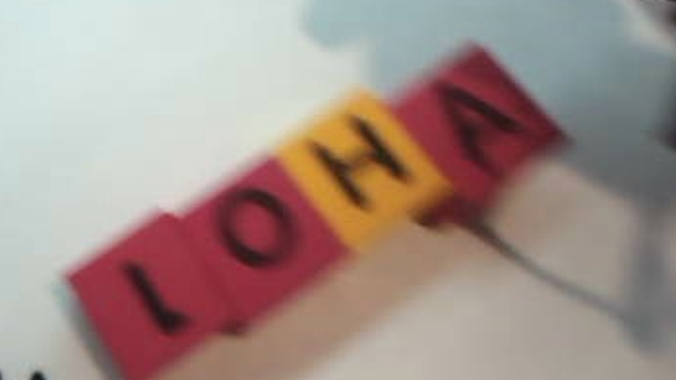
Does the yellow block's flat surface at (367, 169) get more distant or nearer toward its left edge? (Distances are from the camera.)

nearer

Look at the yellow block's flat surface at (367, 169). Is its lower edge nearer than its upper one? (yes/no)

yes

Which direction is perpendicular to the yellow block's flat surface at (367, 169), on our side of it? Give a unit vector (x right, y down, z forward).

x=0.15, y=-0.24, z=-0.96

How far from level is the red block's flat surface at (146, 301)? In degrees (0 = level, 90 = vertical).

1 deg

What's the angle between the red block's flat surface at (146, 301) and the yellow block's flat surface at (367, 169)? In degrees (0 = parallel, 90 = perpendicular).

2 deg

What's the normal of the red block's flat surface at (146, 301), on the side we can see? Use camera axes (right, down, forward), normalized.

x=0.13, y=-0.21, z=-0.97

